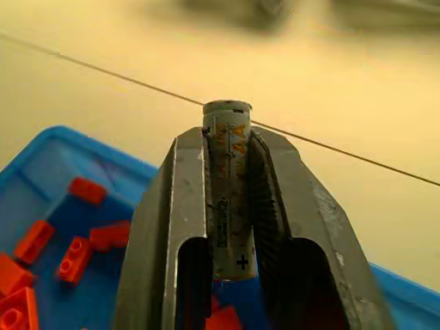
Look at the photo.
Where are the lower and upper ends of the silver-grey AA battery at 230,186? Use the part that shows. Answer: 236,280 and 224,100
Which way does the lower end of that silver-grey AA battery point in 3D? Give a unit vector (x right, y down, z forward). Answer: x=0.05, y=0.99, z=-0.11
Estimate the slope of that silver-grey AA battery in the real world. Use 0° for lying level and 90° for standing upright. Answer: 27 degrees
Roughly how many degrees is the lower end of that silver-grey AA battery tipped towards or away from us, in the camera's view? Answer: towards by 3 degrees
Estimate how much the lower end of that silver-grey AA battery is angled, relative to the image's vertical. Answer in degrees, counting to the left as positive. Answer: -4
